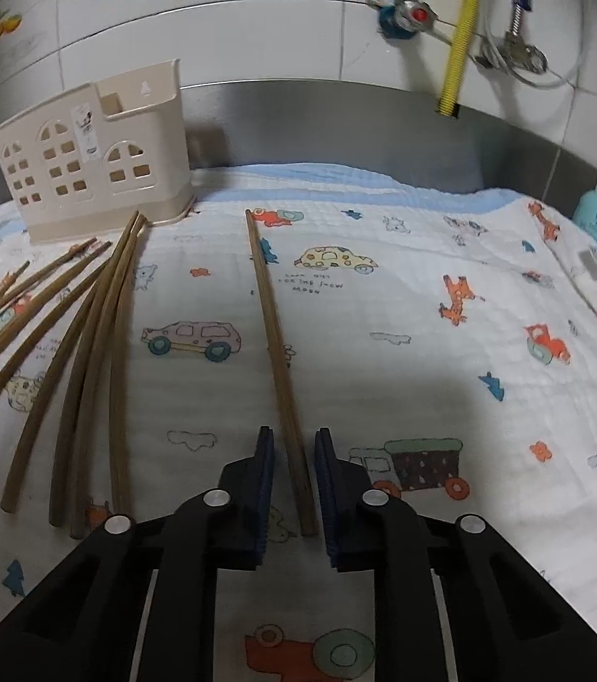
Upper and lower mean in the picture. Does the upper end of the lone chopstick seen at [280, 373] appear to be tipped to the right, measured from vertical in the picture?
no
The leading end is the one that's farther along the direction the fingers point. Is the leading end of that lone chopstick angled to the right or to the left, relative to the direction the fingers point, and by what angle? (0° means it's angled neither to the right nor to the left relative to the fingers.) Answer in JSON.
{"direction": "left", "degrees": 12}
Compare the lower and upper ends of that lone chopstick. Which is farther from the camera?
upper
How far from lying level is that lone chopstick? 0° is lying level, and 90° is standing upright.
0°
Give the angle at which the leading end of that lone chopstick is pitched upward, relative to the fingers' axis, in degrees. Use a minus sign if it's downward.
37
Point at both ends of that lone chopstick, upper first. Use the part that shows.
[250, 209] and [312, 535]
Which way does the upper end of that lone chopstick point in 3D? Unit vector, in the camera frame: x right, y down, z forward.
x=-0.19, y=-0.74, z=0.64
